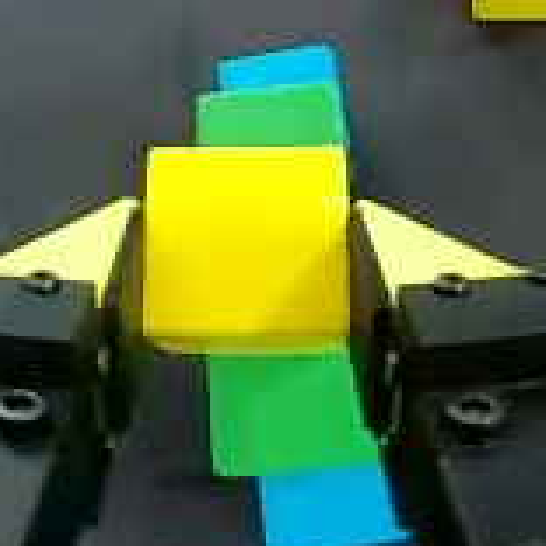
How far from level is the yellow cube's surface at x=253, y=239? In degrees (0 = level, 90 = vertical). 10°
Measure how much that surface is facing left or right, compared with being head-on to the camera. left by 1°
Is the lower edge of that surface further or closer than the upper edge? closer
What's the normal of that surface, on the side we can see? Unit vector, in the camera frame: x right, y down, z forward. x=0.00, y=-0.30, z=-0.95
